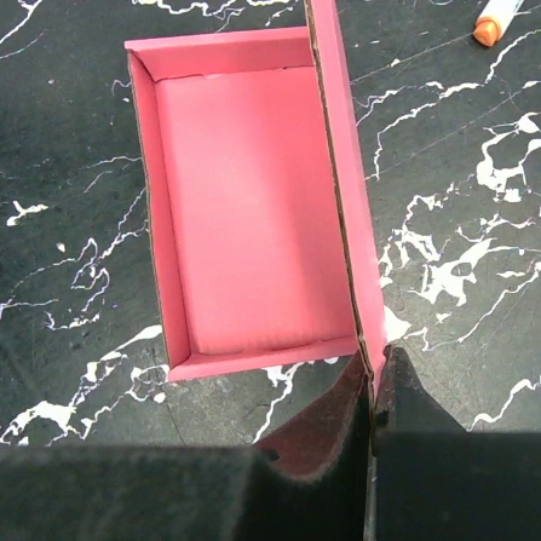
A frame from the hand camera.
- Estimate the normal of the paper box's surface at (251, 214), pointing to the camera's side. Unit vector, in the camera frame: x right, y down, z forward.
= x=-0.12, y=-0.09, z=-0.99
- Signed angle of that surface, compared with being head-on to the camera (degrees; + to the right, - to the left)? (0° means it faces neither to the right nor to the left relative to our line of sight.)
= -9
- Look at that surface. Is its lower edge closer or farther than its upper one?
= closer
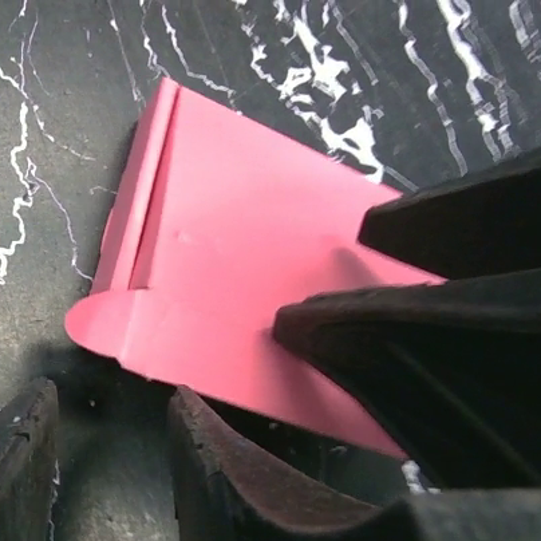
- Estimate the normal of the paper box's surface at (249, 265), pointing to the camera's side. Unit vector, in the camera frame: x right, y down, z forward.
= x=0.61, y=-0.39, z=-0.69
